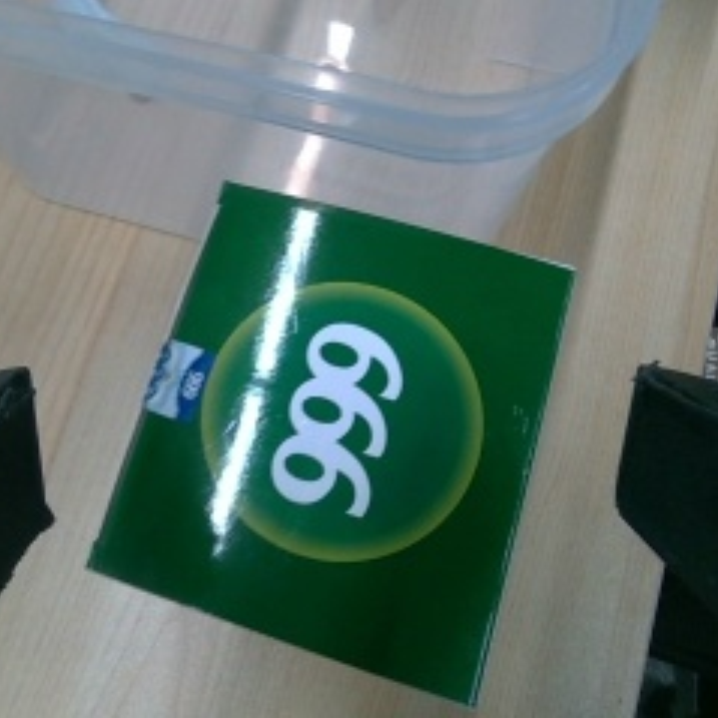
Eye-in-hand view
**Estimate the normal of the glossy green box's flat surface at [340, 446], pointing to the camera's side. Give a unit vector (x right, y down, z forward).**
x=0.06, y=-0.24, z=-0.97

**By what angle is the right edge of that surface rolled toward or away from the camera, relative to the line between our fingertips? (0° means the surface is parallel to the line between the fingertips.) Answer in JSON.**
{"direction": "toward", "degrees": 5}

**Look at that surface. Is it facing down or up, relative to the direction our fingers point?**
Up

